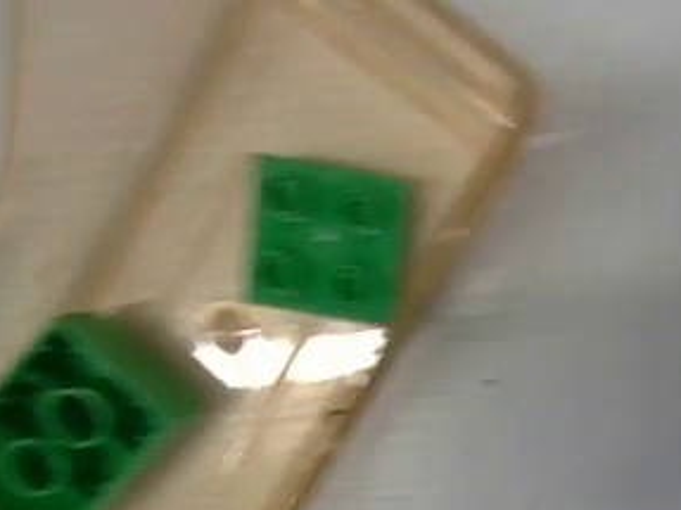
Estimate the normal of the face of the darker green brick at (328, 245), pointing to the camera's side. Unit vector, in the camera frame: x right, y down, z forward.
x=-0.15, y=-0.07, z=-0.99
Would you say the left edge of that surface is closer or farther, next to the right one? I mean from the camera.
farther
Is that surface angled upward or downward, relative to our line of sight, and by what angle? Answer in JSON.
{"direction": "up", "degrees": 4}
